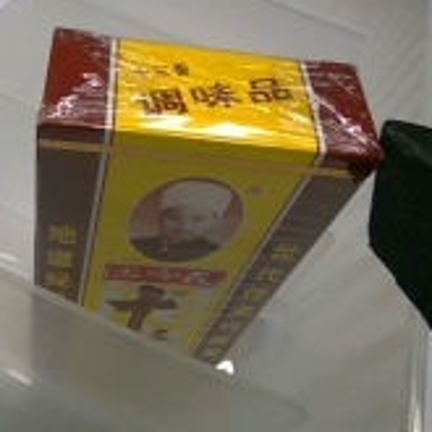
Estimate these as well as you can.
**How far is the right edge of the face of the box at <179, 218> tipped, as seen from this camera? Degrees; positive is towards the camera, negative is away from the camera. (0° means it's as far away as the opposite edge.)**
-5

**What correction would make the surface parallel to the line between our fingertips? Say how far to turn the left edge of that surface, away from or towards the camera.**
0°

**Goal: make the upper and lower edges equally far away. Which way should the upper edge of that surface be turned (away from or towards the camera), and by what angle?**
turn it 59° away from the camera

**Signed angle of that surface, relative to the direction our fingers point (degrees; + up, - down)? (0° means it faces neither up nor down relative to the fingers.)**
-31

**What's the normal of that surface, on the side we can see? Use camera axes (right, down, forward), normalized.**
(0.08, 0.85, -0.52)

